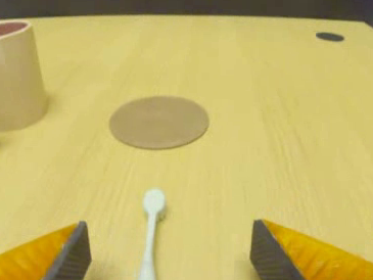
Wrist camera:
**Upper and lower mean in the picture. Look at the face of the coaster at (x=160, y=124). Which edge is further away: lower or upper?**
Upper

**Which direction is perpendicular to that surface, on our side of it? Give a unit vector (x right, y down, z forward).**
x=-0.01, y=-0.79, z=-0.61

